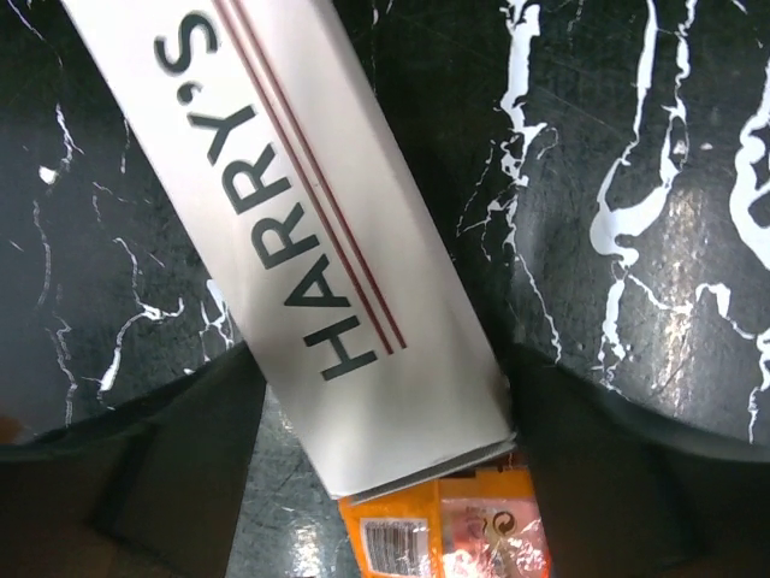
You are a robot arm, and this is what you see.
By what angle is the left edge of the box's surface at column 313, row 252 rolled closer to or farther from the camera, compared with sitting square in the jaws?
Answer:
5 deg farther
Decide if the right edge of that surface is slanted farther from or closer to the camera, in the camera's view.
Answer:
closer
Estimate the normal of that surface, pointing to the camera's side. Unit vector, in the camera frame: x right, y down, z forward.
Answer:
(-0.10, 0.22, -0.97)
